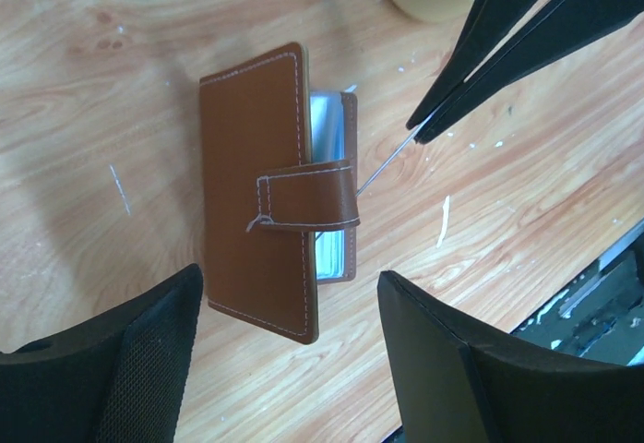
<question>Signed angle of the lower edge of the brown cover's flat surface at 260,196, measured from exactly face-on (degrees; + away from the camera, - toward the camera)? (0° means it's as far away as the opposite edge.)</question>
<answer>5</answer>
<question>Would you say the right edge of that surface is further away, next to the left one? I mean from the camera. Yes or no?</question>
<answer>No.</answer>
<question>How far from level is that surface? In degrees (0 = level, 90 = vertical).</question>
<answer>74 deg.</answer>
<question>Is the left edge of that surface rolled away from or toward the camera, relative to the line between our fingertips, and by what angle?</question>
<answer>48 deg away.</answer>
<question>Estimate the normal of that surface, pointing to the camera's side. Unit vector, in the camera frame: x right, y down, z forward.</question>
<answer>x=-0.70, y=0.09, z=-0.70</answer>
